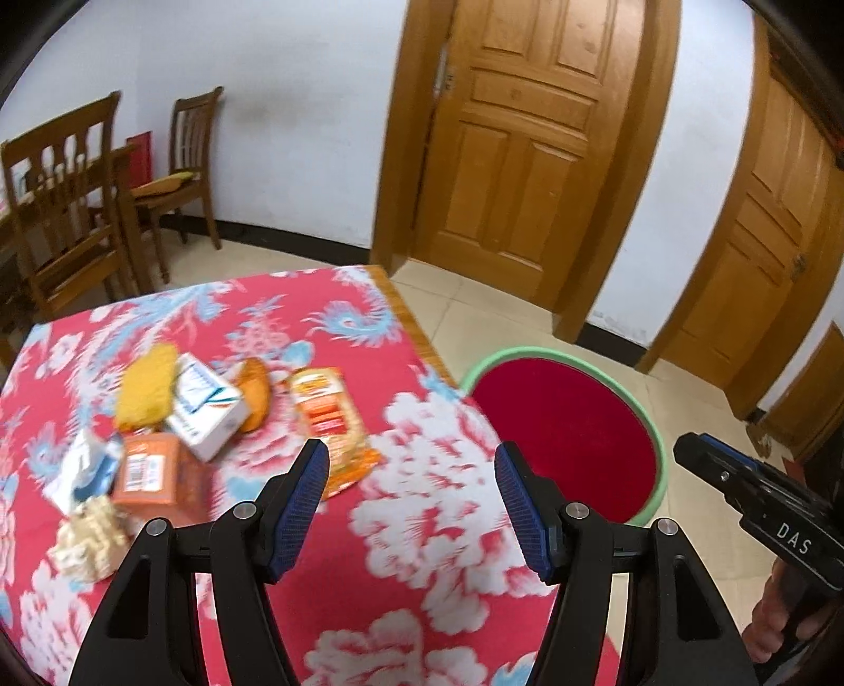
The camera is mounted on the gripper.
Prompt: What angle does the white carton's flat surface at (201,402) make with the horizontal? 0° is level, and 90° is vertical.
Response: 11 deg

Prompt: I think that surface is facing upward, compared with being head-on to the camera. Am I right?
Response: Yes

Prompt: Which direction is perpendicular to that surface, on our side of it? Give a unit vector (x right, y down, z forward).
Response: [-0.01, -0.72, -0.69]

